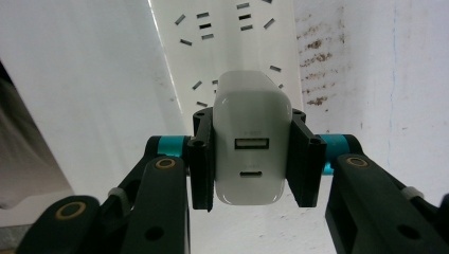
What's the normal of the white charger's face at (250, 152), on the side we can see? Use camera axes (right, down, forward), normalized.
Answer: [0.01, 0.31, -0.95]
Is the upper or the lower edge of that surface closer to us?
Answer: upper
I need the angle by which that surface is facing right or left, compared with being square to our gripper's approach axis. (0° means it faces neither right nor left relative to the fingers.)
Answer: 0 deg
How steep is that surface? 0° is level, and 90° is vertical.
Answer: 3 deg
